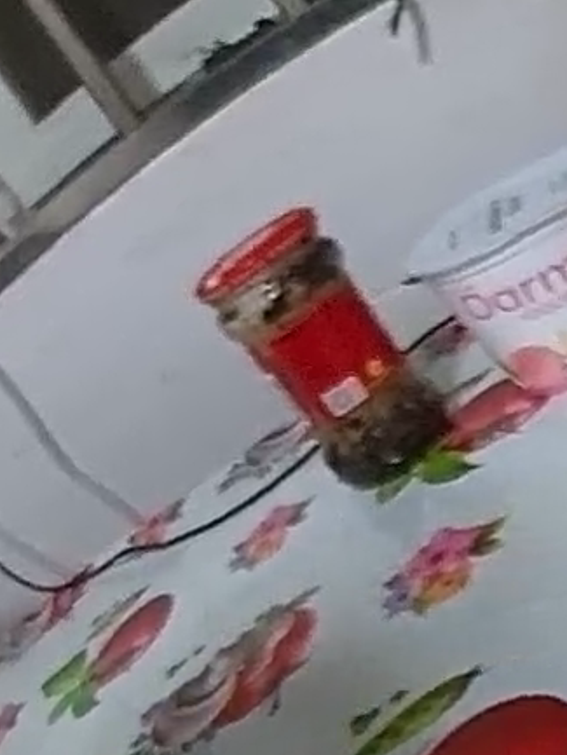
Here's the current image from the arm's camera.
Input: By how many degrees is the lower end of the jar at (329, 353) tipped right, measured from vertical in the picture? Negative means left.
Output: 36
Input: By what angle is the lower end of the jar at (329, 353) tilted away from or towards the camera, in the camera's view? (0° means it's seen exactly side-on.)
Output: 16 degrees away.
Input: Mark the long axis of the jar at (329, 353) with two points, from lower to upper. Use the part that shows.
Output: (412, 469) and (246, 239)
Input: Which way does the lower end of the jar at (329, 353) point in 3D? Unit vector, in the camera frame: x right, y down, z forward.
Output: x=0.59, y=0.76, z=0.26
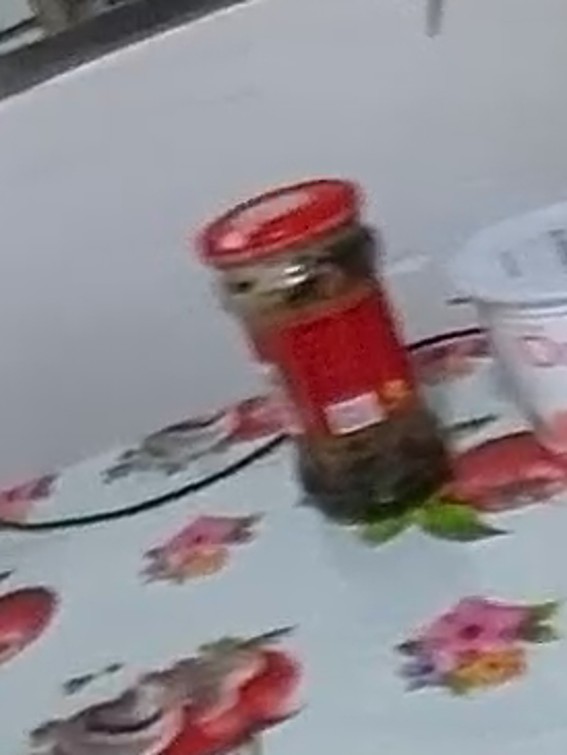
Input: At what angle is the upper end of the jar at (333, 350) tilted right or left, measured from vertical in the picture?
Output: 20 degrees left.
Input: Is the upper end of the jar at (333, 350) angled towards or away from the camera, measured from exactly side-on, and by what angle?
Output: 22 degrees towards.
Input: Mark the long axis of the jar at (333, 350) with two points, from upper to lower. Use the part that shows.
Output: (274, 189) and (390, 513)
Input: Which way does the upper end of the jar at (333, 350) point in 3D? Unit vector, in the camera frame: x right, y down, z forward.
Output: x=-0.32, y=-0.87, z=-0.37
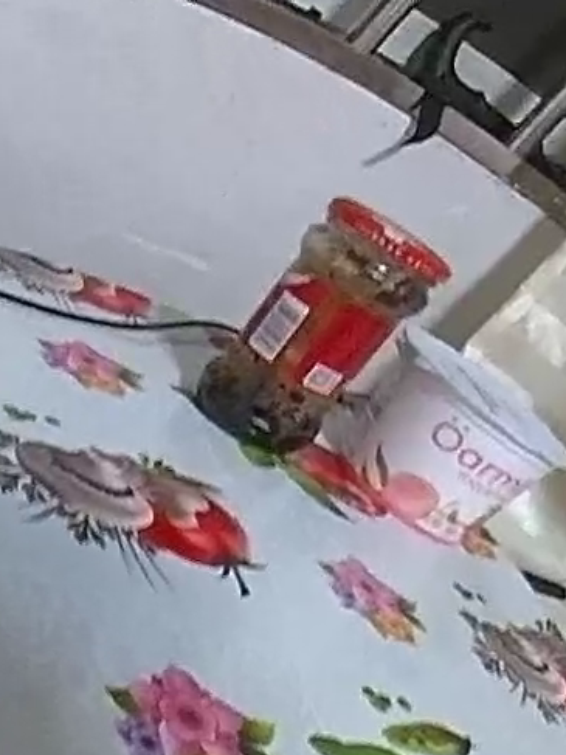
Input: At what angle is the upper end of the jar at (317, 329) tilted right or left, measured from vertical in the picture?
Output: 39 degrees right.
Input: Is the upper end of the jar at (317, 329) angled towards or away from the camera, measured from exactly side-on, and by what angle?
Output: 12 degrees towards.
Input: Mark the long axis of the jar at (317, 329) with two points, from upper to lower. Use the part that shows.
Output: (403, 227) and (234, 436)
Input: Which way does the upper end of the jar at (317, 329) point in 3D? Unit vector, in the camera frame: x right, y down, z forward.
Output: x=0.56, y=-0.78, z=-0.27
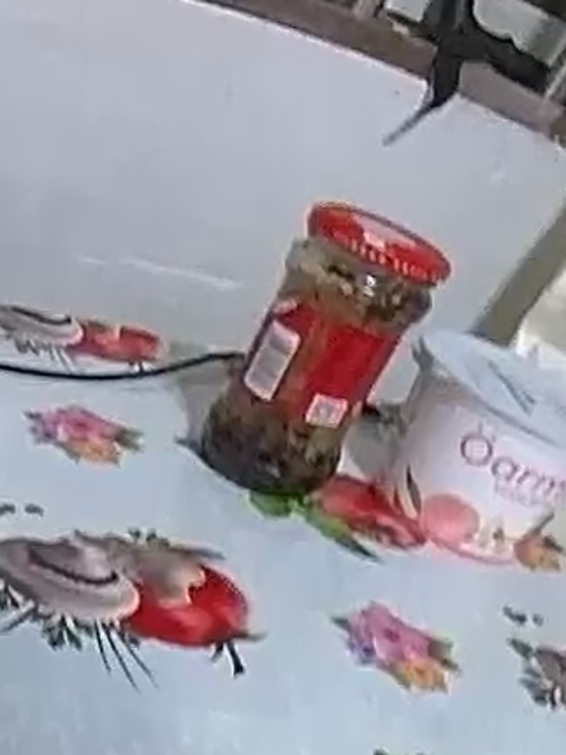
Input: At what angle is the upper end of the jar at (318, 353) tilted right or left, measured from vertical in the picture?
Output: 29 degrees right.
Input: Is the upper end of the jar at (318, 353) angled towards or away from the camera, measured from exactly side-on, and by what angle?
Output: 18 degrees towards.
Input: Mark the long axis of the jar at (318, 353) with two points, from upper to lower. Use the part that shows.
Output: (393, 223) and (247, 487)
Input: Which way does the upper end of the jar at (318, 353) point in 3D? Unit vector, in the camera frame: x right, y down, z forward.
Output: x=0.41, y=-0.85, z=-0.34
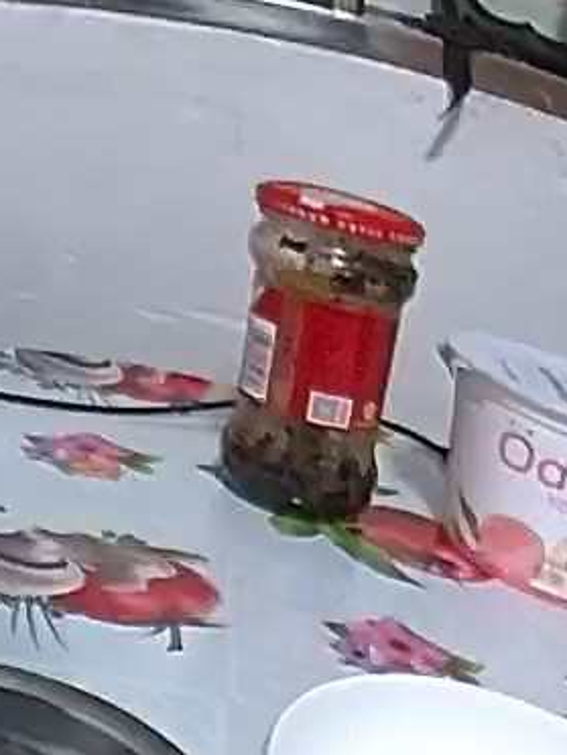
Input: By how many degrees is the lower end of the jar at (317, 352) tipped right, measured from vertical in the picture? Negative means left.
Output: -10
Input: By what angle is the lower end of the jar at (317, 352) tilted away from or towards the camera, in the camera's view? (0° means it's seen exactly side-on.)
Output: 14 degrees away.
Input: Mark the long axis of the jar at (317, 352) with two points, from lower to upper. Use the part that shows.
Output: (285, 513) and (342, 192)
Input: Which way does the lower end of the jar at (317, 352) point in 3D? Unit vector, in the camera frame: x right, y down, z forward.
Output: x=-0.21, y=0.94, z=0.27
